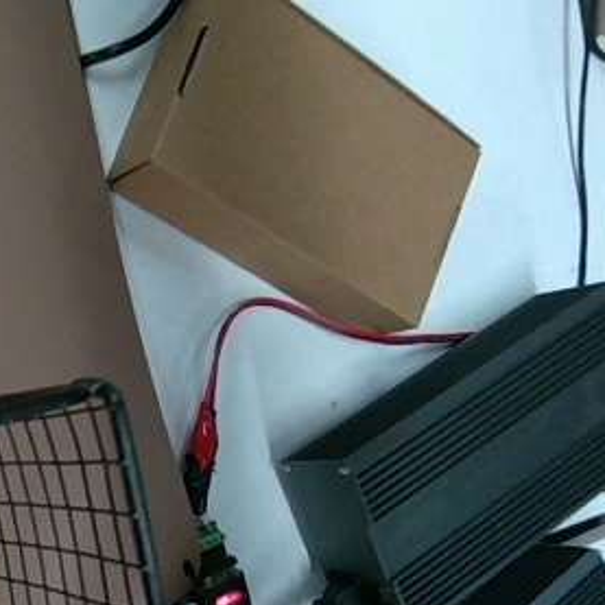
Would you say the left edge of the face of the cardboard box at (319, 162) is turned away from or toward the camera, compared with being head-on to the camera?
Toward the camera.
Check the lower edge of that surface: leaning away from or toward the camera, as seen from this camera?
Toward the camera.
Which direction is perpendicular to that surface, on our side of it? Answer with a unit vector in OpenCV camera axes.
[0.69, -0.12, -0.71]
